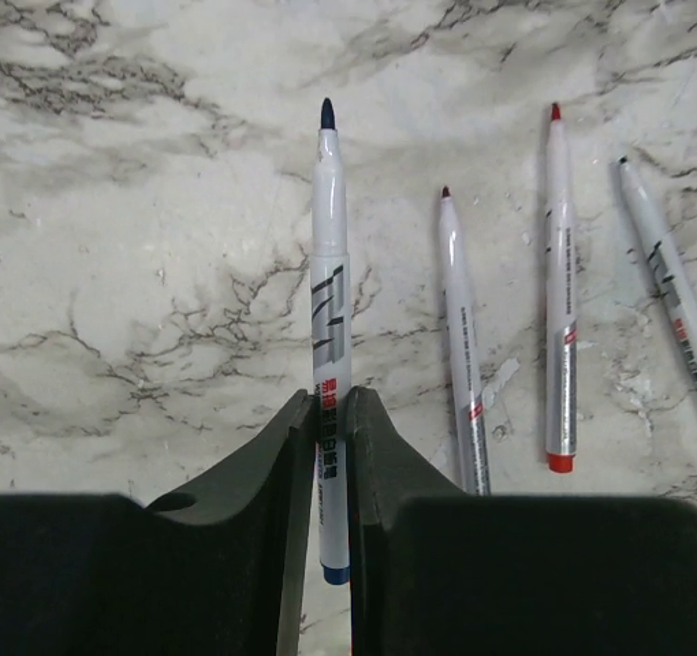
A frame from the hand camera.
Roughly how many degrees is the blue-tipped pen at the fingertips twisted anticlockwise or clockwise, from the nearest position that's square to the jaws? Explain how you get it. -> Ends: upper (326, 99); lower (333, 584)
Axis, lower to upper (right, down, forward): [-0.01, -0.99, -0.13]
Fingers: [0.00, -0.76, 0.65]
Result: 0°
